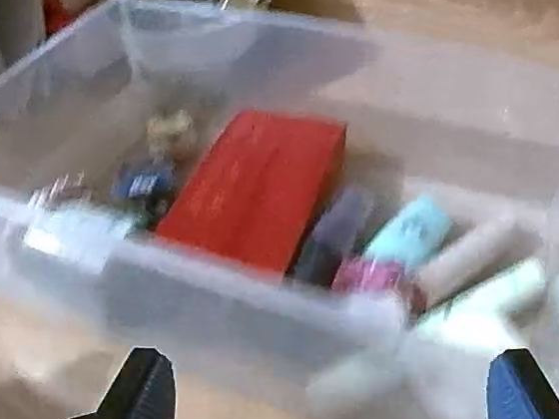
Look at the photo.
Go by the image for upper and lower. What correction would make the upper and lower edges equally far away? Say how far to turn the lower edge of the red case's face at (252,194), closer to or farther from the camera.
Turn it 51° farther from the camera

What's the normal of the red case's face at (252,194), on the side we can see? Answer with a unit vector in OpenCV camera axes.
[0.00, -0.76, -0.65]

